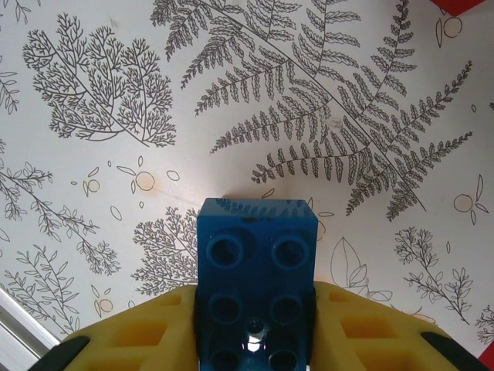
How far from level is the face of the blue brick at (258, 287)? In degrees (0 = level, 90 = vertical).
8°

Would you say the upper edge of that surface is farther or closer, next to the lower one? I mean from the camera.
closer

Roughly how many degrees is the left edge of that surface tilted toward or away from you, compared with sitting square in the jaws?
1° away from me

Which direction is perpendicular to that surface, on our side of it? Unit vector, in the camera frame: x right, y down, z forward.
x=-0.03, y=0.08, z=-1.00

